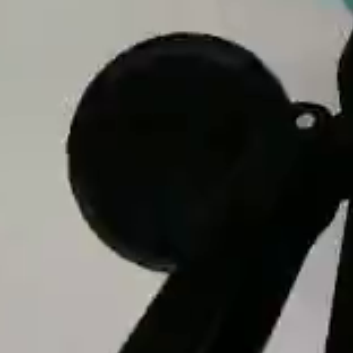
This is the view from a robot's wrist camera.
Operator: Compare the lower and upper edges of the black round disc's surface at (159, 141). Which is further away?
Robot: The lower edge
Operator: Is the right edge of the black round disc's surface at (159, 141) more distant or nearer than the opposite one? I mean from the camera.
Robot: Nearer
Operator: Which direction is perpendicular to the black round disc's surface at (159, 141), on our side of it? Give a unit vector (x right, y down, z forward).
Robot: [-0.44, 0.36, -0.82]
